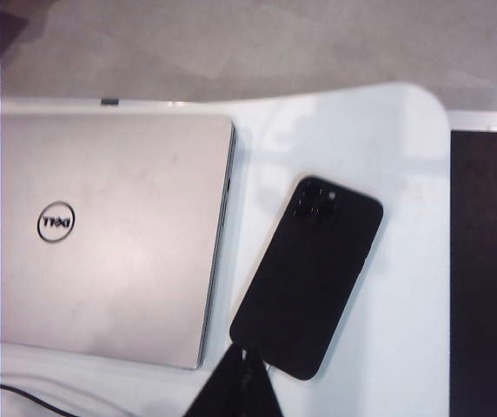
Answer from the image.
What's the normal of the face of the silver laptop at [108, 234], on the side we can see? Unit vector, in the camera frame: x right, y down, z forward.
(-0.26, -0.26, -0.93)
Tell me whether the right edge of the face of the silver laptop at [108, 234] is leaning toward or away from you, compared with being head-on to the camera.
Toward
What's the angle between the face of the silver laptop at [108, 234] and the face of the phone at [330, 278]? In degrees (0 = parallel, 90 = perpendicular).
0°
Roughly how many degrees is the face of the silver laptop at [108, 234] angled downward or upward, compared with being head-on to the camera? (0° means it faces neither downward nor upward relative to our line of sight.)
14° up
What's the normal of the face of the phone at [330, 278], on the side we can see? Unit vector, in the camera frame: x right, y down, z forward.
(-0.25, -0.26, -0.93)
